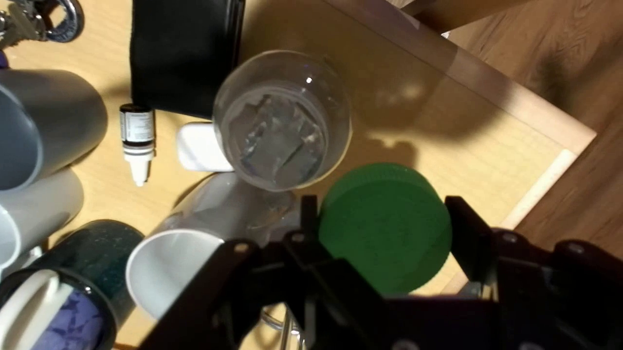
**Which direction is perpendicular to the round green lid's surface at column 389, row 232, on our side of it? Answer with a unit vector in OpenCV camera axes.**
x=-0.07, y=0.32, z=-0.94

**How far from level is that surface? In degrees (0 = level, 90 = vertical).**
2°

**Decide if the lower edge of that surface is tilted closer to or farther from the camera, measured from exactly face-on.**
Farther

